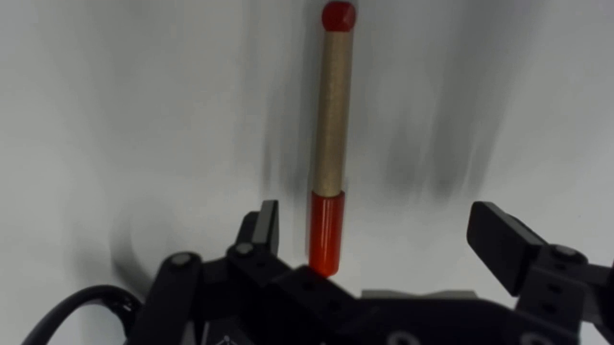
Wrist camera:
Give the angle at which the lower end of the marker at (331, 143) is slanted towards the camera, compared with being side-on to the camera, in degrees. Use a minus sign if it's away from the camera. -16
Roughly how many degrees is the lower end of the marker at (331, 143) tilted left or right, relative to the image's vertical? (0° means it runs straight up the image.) 4 degrees left
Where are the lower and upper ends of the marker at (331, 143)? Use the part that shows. (322, 275) and (341, 1)
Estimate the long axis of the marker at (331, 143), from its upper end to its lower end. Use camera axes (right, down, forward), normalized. [-0.04, 0.94, 0.33]
